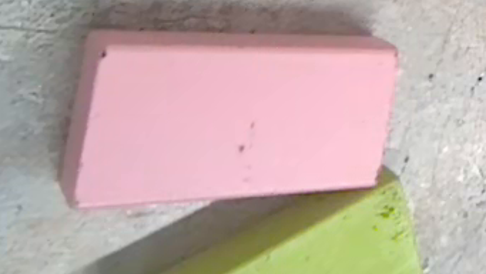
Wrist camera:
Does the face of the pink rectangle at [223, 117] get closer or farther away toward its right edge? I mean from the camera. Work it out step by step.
Normal (right, down, forward): x=0.27, y=0.29, z=-0.92
Result: Farther away

